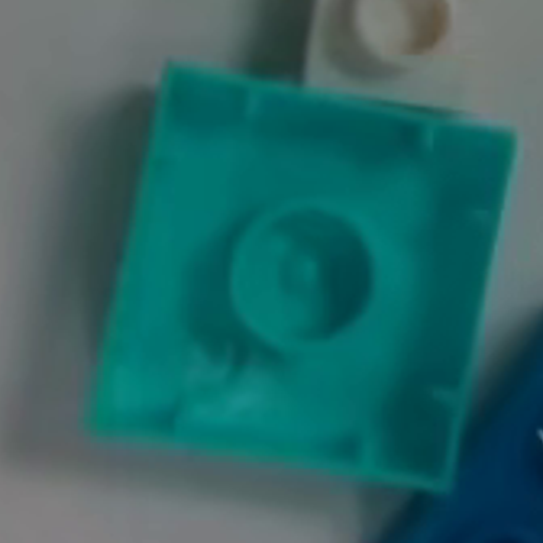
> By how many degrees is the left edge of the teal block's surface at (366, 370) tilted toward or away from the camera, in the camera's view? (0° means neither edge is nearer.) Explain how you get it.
Normal (right, down, forward): x=0.01, y=0.05, z=-1.00
Result: 3° toward the camera
